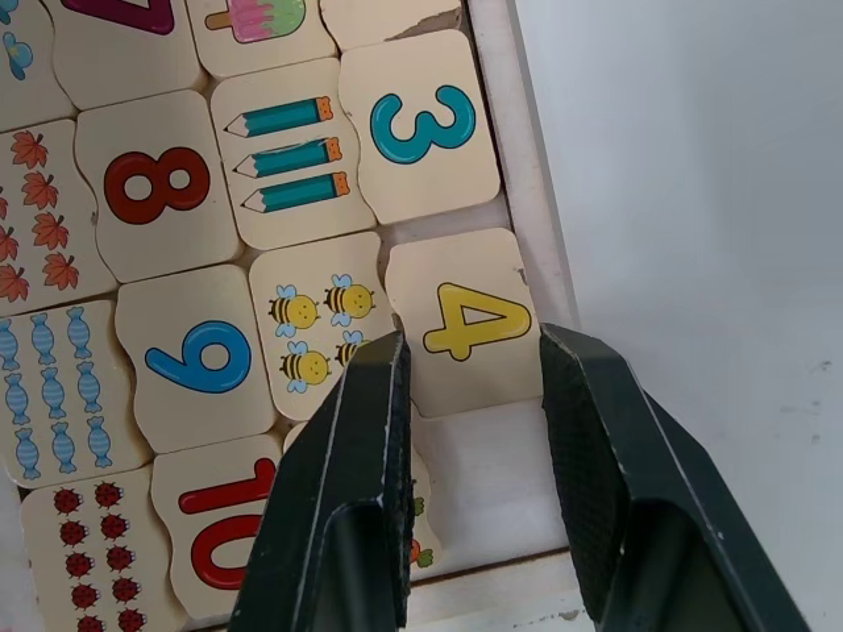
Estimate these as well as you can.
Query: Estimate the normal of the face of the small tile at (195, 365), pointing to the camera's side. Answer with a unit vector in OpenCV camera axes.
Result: [0.01, 0.05, -1.00]
